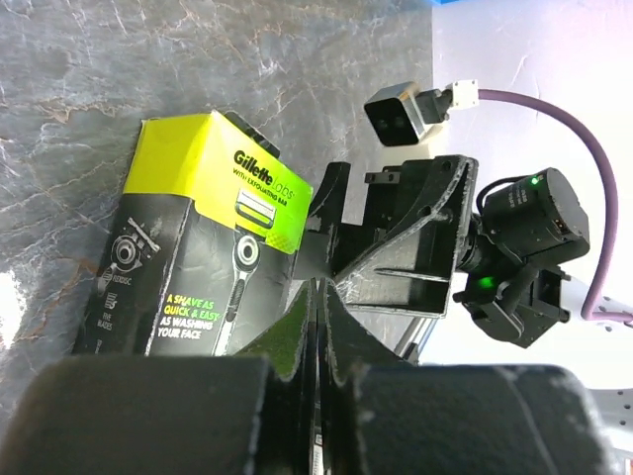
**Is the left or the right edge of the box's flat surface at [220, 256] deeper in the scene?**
The right edge

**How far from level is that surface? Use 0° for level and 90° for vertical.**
1 degree

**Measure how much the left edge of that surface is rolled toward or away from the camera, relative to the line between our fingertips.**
59 degrees toward the camera

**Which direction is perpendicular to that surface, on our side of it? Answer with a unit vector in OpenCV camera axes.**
(0.85, 0.09, -0.52)

